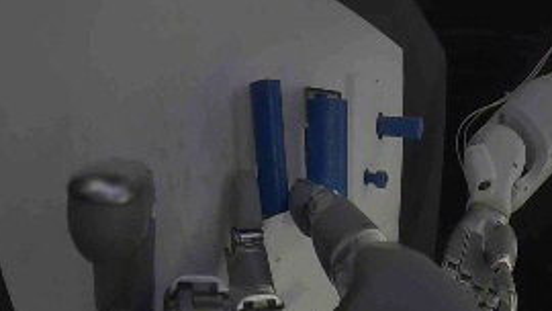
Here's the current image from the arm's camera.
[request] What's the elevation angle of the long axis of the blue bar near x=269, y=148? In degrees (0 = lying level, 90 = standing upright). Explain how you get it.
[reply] Ends: lower x=275, y=216; upper x=264, y=80
Axis, upper to lower (right, down, forward): (0.10, 0.98, 0.15)
Up: (0.73, -0.01, -0.68)
Result: 2°
